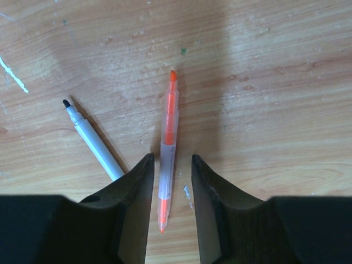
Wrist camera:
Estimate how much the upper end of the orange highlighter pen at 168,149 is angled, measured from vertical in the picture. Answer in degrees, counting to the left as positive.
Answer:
-4
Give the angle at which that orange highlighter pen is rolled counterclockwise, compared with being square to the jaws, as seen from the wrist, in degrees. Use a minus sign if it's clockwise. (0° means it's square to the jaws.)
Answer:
-5
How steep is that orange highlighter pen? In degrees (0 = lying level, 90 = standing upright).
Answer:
2 degrees.
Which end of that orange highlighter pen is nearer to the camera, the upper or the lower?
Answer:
The upper end.
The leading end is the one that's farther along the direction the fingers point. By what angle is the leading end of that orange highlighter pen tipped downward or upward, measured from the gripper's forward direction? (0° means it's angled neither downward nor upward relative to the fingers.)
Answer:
66 degrees upward.
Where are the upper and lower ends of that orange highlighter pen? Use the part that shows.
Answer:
173,70 and 161,233
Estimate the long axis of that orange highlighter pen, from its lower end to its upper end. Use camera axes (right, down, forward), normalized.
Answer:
[0.08, -0.89, -0.44]
